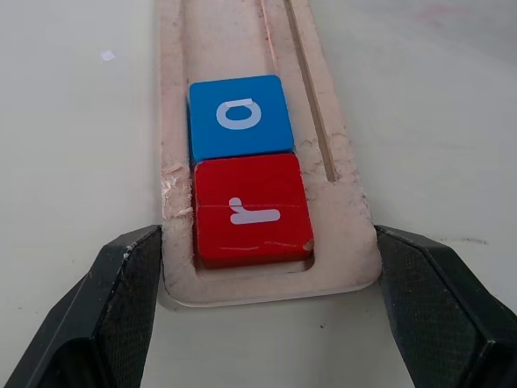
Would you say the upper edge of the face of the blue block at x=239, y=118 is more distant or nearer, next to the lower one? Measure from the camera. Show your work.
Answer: Normal (right, down, forward): (0.02, -0.44, -0.90)
Result: More distant
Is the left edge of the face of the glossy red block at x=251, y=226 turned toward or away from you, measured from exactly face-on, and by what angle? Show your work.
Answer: Normal (right, down, forward): (0.01, -0.44, -0.90)
Result: 0 degrees
